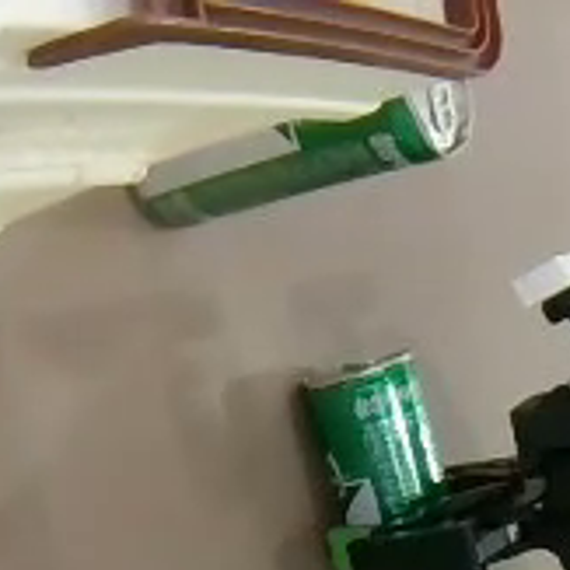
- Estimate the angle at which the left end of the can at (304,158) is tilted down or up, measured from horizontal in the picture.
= down by 15°
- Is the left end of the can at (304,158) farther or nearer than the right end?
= farther
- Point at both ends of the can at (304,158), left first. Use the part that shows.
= (136,207) and (474,118)
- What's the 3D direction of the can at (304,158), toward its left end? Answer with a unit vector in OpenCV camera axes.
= x=-0.80, y=0.16, z=0.58
